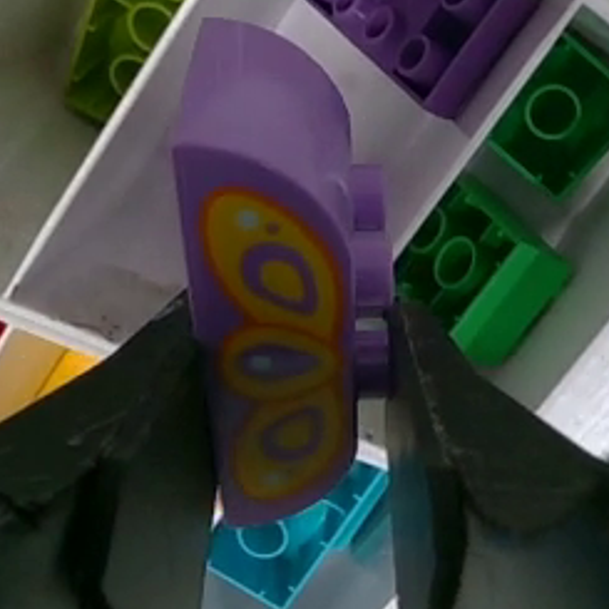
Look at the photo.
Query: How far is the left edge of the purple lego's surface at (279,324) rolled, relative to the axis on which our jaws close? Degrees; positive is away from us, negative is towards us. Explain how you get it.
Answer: Normal (right, down, forward): x=0.07, y=0.62, z=-0.78
Line between the fingertips: x=1.00, y=0.01, z=-0.04
Result: -6
